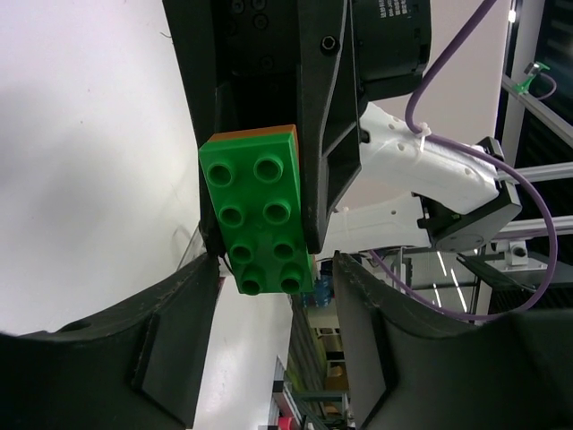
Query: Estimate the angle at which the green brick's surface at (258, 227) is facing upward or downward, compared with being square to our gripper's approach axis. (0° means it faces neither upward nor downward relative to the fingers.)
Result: 21° up
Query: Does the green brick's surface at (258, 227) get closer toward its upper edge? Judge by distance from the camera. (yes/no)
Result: yes
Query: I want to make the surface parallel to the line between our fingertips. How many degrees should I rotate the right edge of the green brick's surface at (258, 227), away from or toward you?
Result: turn it 3° away from me
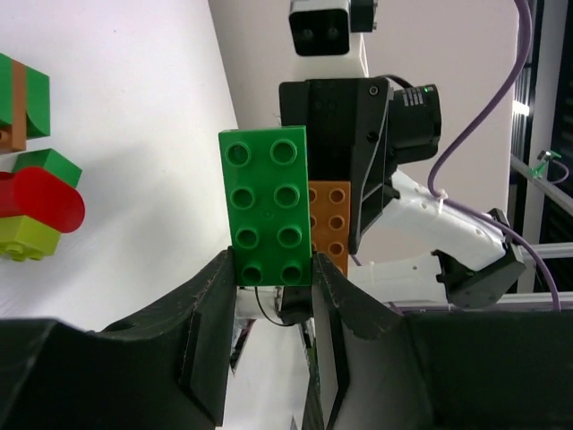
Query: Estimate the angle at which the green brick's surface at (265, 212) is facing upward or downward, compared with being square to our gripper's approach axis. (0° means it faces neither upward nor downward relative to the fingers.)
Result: 33° up
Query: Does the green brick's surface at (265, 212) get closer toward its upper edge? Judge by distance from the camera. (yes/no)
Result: yes
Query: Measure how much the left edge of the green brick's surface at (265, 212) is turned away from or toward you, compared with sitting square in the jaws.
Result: 1° away
